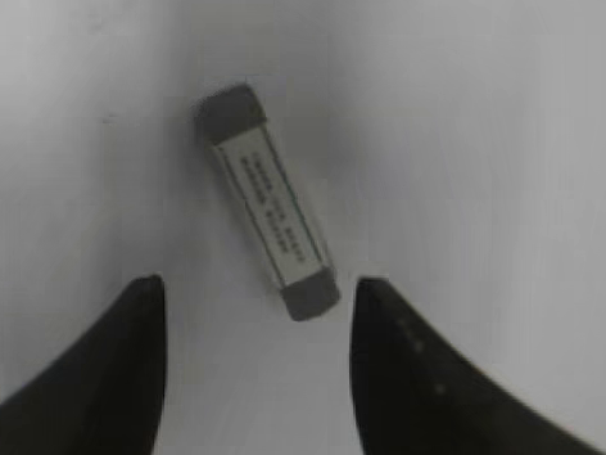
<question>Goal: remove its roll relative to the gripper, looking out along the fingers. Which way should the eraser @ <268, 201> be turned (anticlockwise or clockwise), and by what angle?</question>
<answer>Turn it 24° clockwise.</answer>
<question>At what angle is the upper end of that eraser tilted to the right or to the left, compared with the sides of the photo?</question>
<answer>25° left.</answer>
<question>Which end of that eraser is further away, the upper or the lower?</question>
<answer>Lower.</answer>
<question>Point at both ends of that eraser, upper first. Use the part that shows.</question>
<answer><217, 92> and <320, 313></answer>
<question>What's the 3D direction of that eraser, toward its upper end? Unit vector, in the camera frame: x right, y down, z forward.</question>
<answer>x=-0.36, y=-0.81, z=-0.46</answer>
